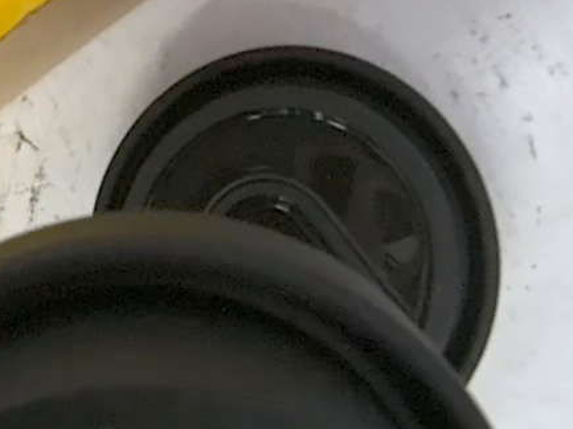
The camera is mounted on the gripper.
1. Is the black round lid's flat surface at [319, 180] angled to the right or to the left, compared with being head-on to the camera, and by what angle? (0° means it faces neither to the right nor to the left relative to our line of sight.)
3 degrees left
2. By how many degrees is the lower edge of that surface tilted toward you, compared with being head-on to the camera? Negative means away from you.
2
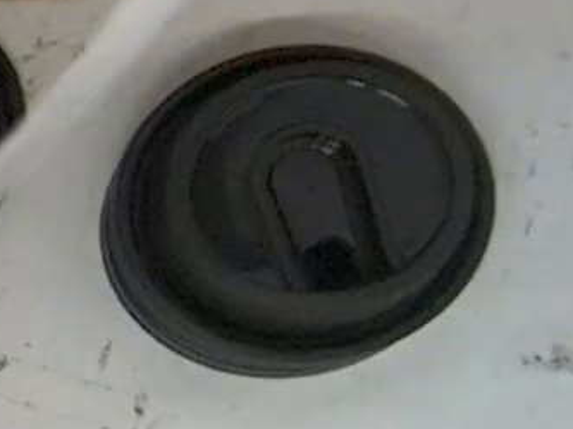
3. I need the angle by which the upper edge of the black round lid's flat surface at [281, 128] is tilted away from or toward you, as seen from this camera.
20 degrees away
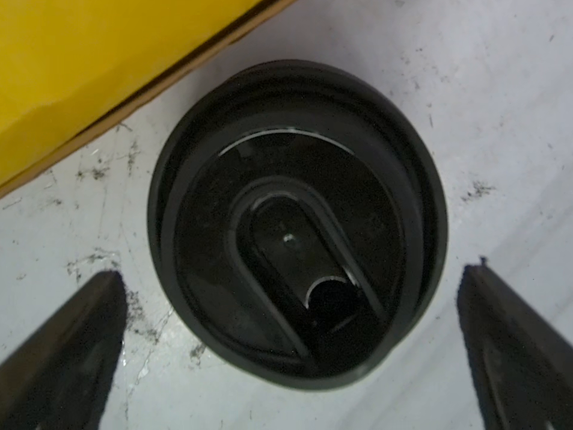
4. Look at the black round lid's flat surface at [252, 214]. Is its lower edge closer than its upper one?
No
